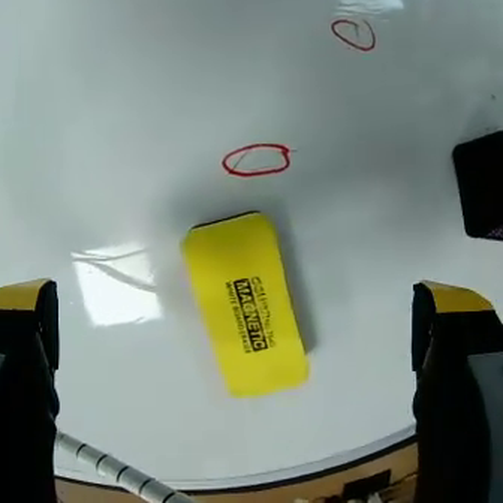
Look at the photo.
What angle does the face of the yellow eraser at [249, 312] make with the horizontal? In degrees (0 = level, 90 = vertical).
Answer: 1 degree.
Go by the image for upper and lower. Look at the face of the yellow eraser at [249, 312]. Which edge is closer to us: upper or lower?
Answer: Upper.
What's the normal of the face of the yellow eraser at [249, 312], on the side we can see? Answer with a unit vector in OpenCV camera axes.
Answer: (0.03, 0.17, -0.98)
